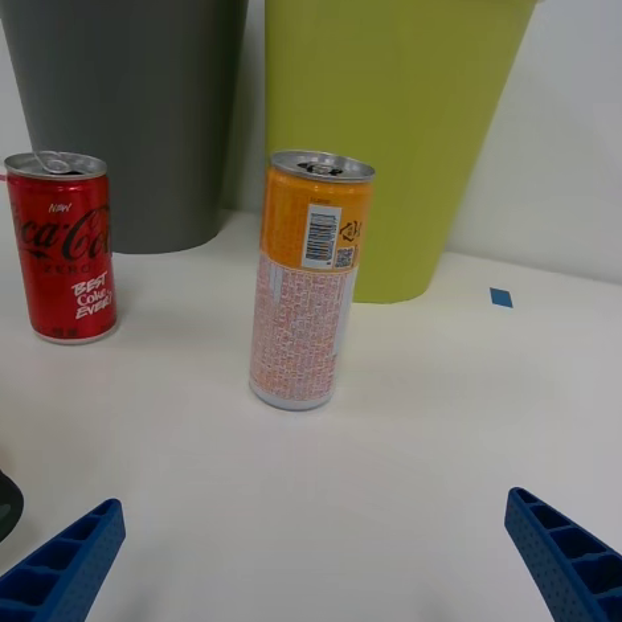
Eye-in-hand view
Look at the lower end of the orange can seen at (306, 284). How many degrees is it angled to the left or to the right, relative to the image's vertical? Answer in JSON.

{"direction": "left", "degrees": 8}

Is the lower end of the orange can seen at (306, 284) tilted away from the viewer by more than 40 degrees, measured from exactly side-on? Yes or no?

no

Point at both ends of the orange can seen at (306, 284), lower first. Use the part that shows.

(288, 408) and (326, 152)

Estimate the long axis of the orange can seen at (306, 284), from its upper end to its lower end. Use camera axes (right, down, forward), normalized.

(-0.14, 0.87, 0.47)

